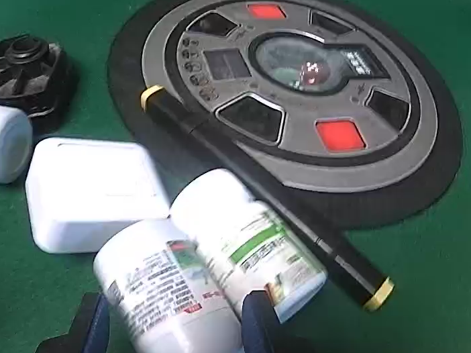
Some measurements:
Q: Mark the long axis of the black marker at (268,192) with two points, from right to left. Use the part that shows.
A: (384,301) and (146,88)
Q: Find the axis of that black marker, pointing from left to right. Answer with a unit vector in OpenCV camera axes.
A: (0.71, 0.63, -0.31)
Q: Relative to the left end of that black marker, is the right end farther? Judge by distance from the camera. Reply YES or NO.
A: NO
